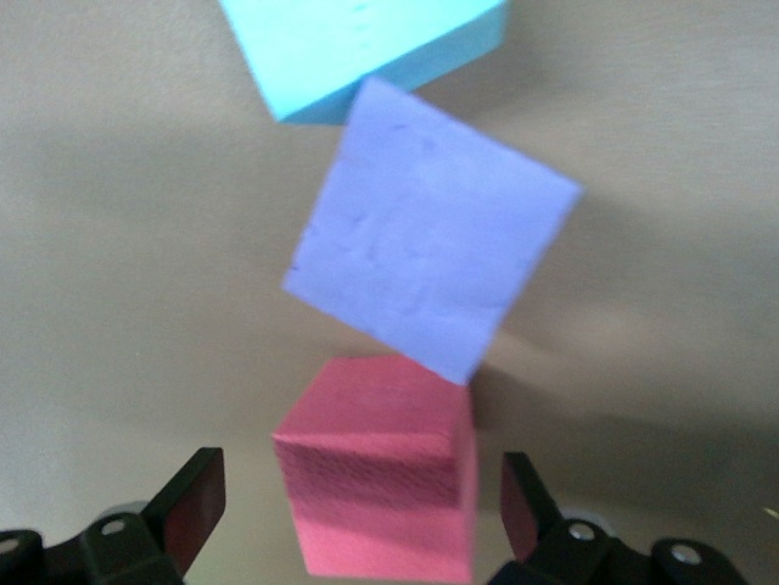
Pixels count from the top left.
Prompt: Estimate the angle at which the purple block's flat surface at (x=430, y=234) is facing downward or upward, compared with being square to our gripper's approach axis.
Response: 12 degrees down.

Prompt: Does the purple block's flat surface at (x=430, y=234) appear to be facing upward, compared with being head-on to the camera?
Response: Nope.

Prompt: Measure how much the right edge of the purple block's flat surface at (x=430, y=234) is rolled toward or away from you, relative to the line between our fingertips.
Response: 11 degrees toward.

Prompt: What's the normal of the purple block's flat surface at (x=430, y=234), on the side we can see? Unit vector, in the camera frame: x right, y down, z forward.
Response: (-0.20, 0.29, -0.94)

